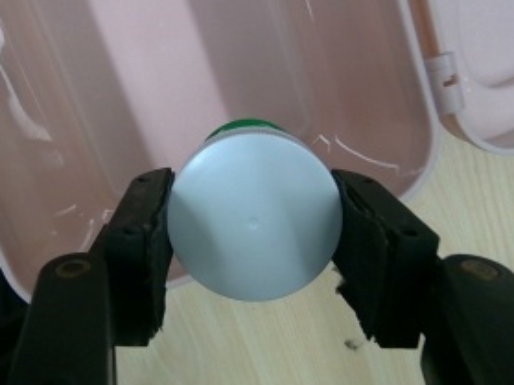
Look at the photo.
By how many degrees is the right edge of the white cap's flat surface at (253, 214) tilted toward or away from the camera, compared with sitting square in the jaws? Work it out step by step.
Normal (right, down, forward): (0.08, 0.23, -0.97)
Line between the fingertips: (0.99, 0.00, 0.11)
Result: 2 degrees toward
